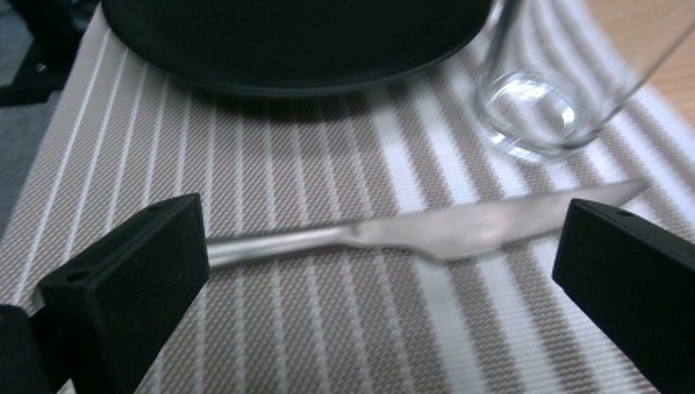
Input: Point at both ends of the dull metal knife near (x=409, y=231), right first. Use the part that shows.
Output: (x=653, y=206) and (x=208, y=250)
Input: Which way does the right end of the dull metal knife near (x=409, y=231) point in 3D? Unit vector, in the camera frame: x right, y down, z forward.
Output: [0.99, -0.09, 0.09]
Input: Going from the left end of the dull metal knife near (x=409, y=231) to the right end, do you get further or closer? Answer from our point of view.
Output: Further.
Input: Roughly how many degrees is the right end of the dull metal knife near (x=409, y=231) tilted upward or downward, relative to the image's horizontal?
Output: Upward by 6°.
